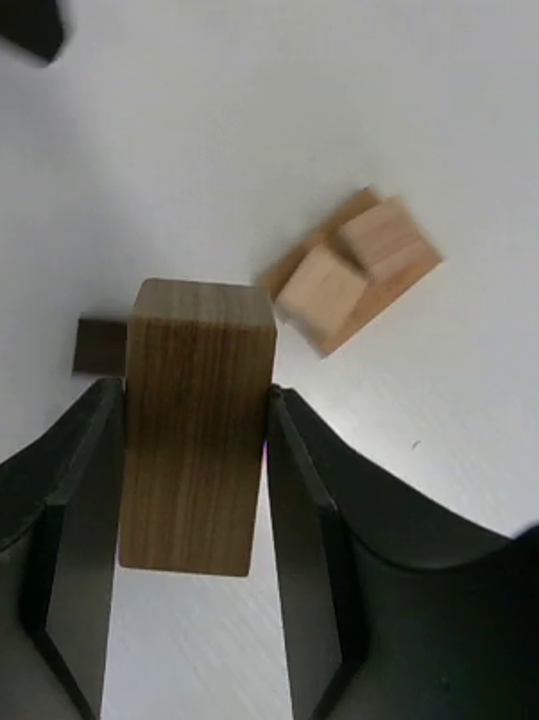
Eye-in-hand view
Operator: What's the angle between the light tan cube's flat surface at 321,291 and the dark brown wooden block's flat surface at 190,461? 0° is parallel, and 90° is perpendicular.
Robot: 24 deg
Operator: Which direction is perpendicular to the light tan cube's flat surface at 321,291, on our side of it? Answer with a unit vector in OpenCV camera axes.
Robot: x=0.05, y=-0.02, z=-1.00
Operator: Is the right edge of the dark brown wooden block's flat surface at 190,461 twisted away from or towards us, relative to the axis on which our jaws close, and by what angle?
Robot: 2 deg away
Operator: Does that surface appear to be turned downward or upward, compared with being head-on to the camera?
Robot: Down
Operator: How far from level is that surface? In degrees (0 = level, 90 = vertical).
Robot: 25 deg
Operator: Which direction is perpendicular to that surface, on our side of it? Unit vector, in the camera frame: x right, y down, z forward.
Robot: x=0.13, y=0.38, z=-0.92
